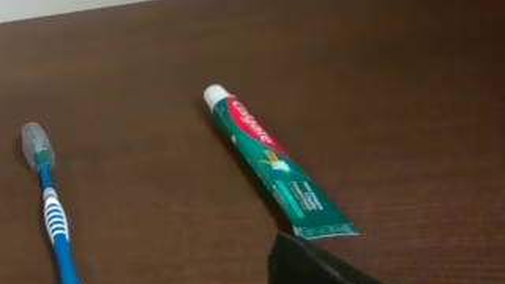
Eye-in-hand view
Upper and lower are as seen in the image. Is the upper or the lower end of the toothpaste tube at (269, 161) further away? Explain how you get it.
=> Ends: lower (340, 244); upper (207, 89)
Axis, upper to lower (right, down, forward): x=0.47, y=0.62, z=-0.63
Result: The upper end.
